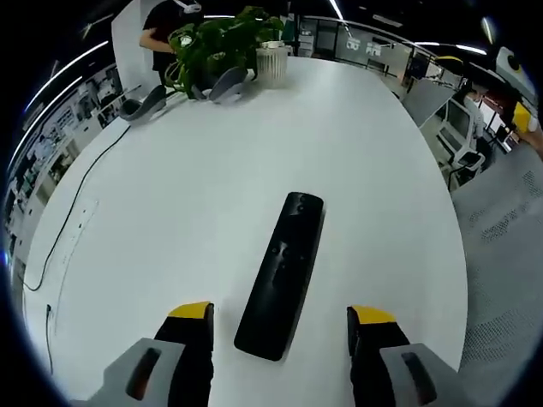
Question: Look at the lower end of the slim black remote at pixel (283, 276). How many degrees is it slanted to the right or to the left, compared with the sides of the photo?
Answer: 17 degrees left.

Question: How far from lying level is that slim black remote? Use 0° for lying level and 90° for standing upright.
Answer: 0 degrees.

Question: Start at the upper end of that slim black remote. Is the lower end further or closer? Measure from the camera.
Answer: Closer.

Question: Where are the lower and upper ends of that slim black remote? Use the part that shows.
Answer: (257, 356) and (307, 193)

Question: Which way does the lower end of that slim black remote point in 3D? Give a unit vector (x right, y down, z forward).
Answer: (-0.31, 0.77, -0.56)

